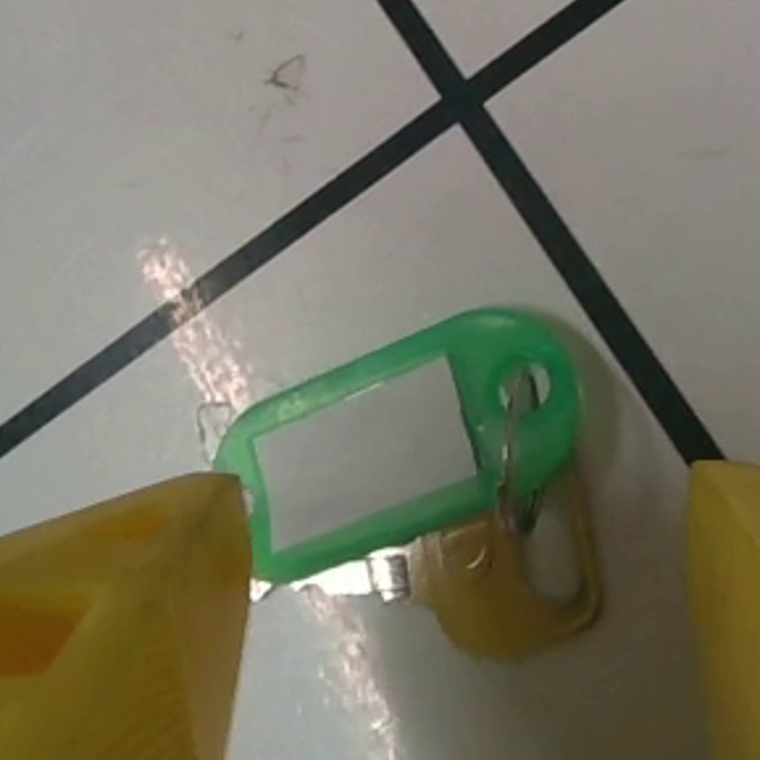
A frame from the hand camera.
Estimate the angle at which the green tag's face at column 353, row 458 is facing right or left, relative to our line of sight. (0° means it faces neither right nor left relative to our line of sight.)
23 degrees left.
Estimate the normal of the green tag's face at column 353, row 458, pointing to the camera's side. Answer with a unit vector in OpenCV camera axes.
(-0.37, -0.02, -0.93)
